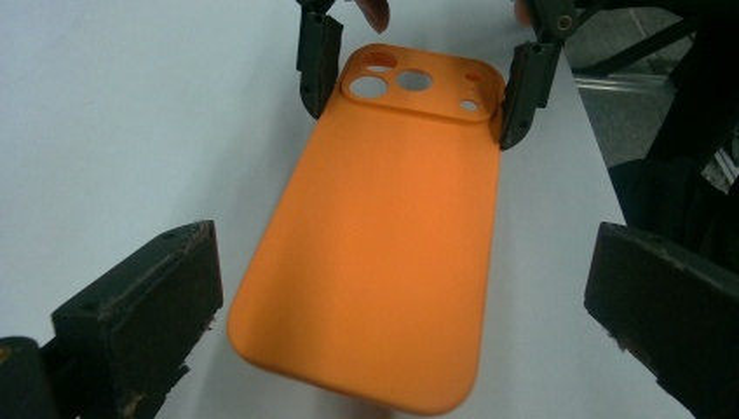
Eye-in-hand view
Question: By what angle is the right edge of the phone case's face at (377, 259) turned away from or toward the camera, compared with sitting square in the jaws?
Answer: away by 2 degrees

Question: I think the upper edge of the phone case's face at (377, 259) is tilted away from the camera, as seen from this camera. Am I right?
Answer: yep

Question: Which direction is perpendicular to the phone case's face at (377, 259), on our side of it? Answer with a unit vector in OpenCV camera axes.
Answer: [0.03, -0.55, -0.84]

